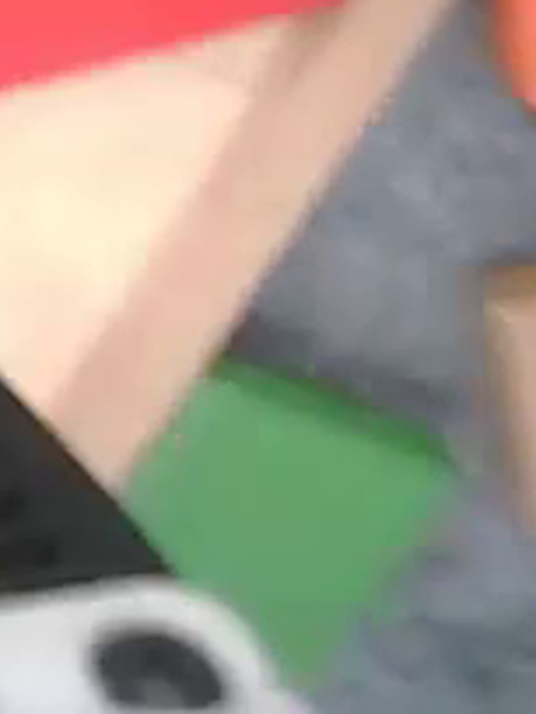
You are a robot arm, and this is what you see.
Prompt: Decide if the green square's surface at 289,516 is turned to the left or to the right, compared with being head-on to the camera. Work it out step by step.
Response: Normal (right, down, forward): (0.22, 0.56, -0.80)
Result: Right

